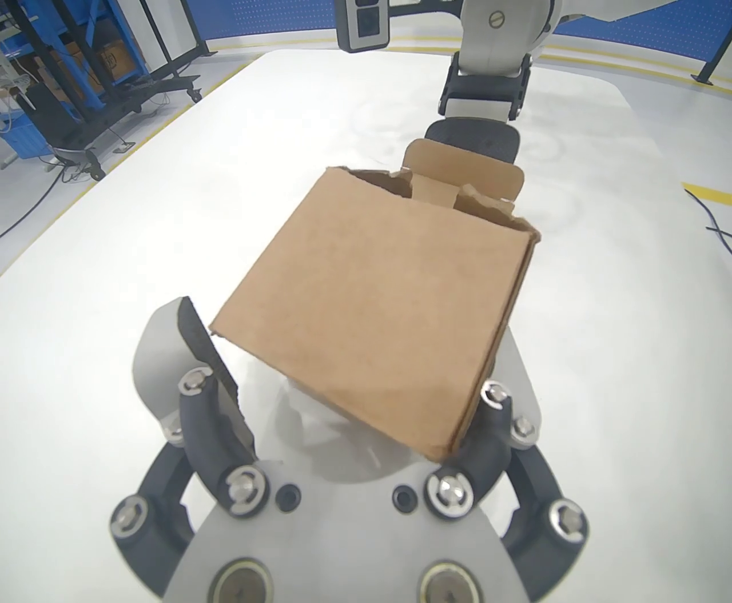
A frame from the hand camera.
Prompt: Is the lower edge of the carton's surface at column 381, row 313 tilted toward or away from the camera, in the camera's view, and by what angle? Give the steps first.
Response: Normal (right, down, forward): [-0.04, -0.38, -0.93]
Result: Toward by 20 degrees.

